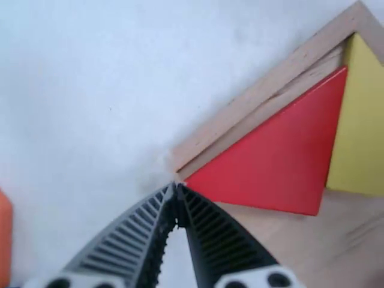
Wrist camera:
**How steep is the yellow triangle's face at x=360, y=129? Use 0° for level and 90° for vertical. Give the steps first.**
Normal (right, down, forward): x=-0.09, y=0.10, z=-0.99
Up: x=-0.12, y=0.07, z=-0.99
Result: 2°

